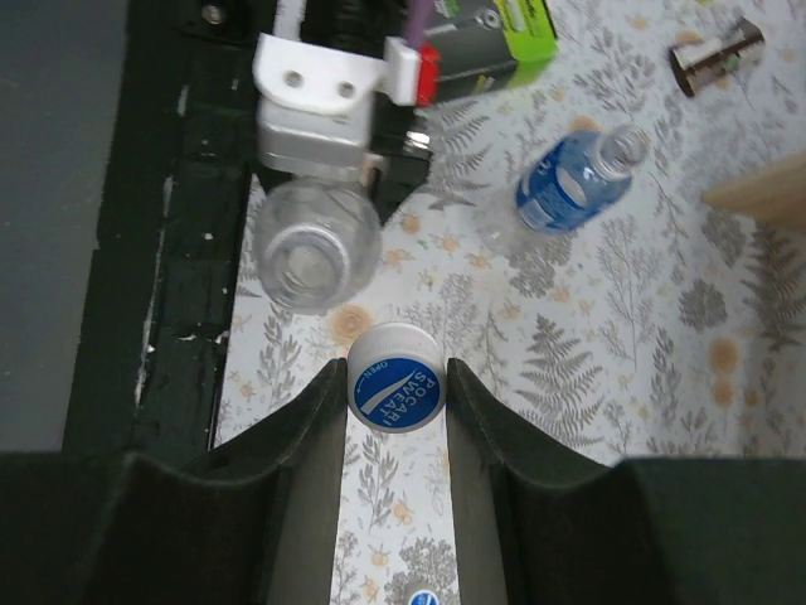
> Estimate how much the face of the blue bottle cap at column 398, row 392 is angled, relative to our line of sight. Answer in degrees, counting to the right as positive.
0
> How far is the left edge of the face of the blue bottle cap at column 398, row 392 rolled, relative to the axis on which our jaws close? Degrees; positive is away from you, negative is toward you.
-1
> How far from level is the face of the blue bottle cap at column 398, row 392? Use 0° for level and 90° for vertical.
30 degrees
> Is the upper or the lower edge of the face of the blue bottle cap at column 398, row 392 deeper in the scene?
Lower
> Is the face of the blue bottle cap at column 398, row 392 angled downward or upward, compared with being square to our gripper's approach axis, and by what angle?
26 degrees up
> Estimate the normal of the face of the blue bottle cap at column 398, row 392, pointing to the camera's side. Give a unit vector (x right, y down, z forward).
(0.01, 0.40, -0.92)
